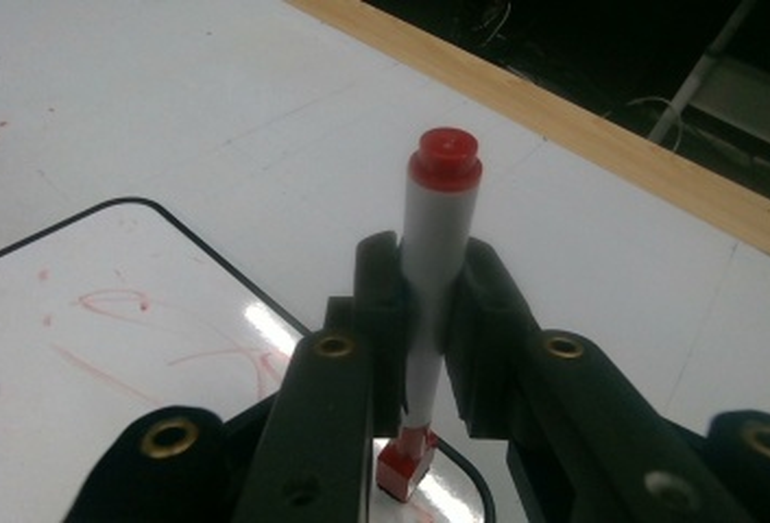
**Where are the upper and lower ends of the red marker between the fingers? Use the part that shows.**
447,128 and 410,501

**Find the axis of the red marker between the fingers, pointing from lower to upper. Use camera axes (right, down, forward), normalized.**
[0.02, -0.82, -0.58]

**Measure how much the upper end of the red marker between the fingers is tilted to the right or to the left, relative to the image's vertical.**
6 degrees right.

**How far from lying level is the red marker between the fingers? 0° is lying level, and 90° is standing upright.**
75 degrees.

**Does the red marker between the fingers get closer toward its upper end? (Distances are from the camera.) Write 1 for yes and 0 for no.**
1

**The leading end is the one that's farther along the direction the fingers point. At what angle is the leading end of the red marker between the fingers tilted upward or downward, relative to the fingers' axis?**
73 degrees down.

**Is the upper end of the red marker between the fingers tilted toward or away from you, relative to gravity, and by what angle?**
10 degrees away.

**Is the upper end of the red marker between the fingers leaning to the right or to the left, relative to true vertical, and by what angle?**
11 degrees left.

